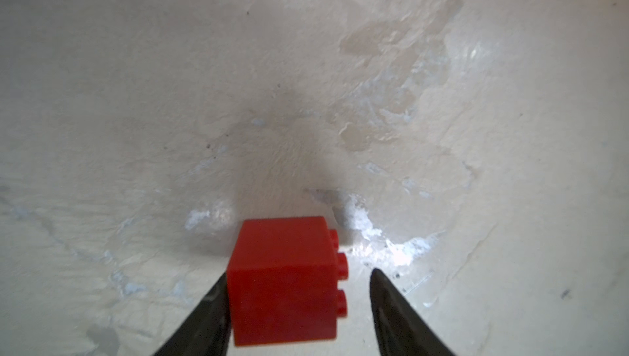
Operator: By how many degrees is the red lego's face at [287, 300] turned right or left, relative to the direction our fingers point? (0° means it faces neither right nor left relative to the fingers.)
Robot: 2 degrees right
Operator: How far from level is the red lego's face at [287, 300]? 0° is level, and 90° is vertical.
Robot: 4 degrees
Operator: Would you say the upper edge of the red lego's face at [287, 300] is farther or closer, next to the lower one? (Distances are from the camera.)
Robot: Closer
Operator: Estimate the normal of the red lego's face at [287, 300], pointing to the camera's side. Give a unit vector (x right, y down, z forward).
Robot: [0.09, 0.25, -0.96]
